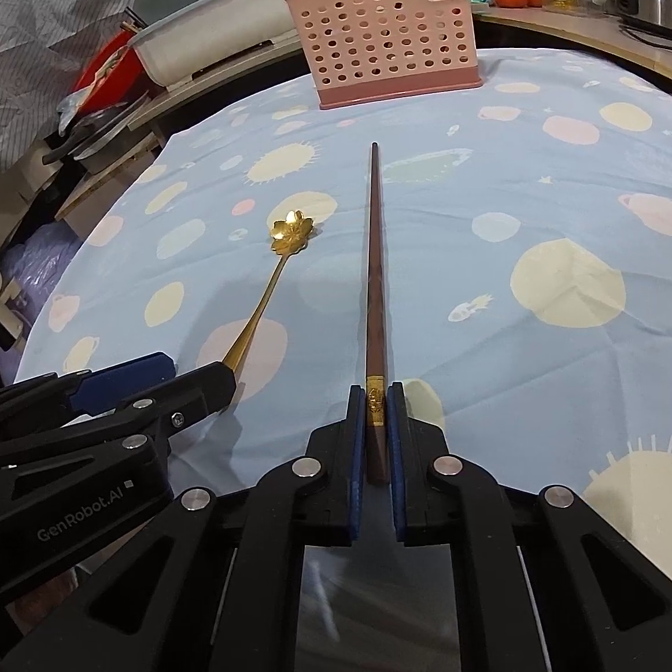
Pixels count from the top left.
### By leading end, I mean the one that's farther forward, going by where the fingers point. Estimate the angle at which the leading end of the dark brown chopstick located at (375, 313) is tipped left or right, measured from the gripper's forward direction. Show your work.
Ends: upper (375, 143); lower (376, 483)
Axis, lower to upper (right, down, forward): [0.07, -0.79, 0.61]
Fingers: [0.11, -0.33, 0.94]
Result: left by 1°

